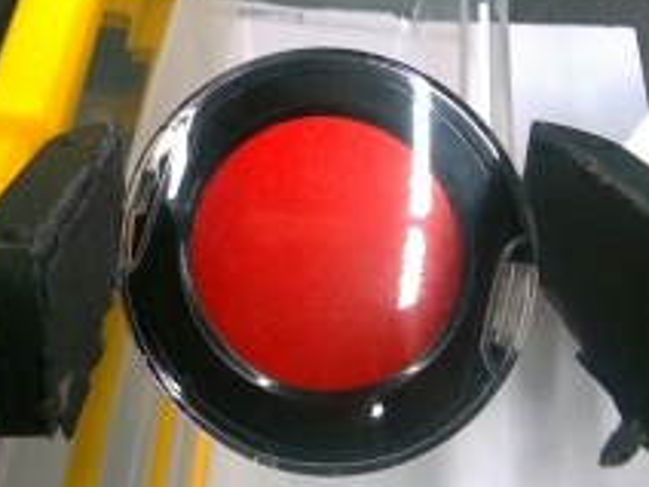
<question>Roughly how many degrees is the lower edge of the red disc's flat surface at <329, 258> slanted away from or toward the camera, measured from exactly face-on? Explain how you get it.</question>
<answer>Normal (right, down, forward): x=0.05, y=0.03, z=-1.00
Result: Away from the camera by 3 degrees.</answer>
